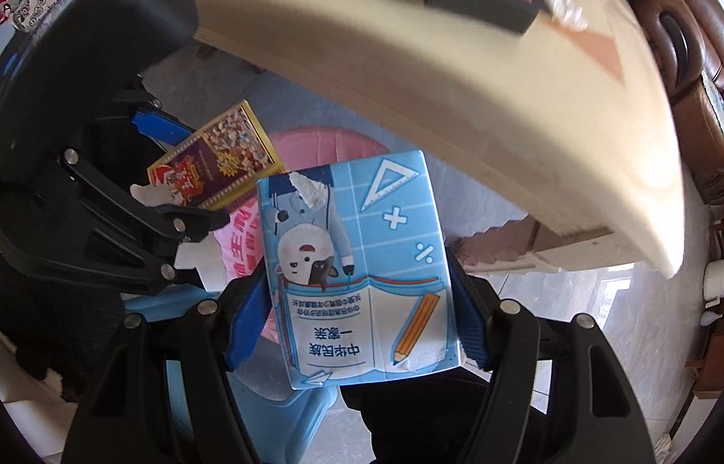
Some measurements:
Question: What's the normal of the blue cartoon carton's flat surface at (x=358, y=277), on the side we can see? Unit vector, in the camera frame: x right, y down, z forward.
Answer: x=-0.03, y=-0.05, z=-1.00

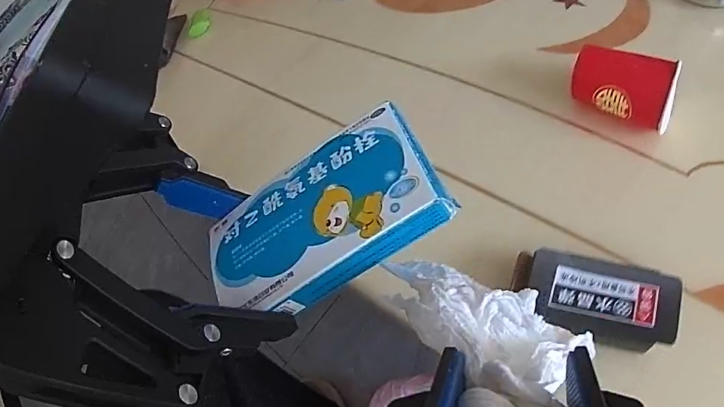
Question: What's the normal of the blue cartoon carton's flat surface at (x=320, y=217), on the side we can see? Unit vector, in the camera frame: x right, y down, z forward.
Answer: x=-0.45, y=-0.43, z=-0.78

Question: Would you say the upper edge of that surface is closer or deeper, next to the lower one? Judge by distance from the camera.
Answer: Deeper

